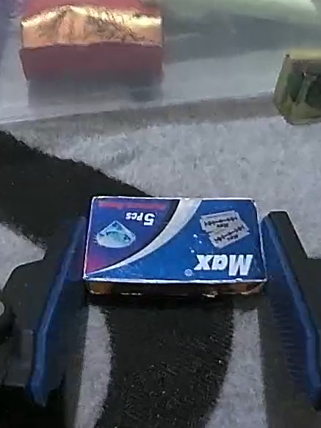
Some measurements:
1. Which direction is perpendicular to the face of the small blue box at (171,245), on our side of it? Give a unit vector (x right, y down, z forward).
[0.03, -0.51, -0.86]
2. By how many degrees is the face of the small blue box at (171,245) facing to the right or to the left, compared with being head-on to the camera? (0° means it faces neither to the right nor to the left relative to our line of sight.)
right by 3 degrees
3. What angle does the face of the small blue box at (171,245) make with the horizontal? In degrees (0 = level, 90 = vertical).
3 degrees
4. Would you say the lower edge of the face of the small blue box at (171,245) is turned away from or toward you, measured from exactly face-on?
toward
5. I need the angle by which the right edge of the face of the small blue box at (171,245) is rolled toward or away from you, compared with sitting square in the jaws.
away by 3 degrees
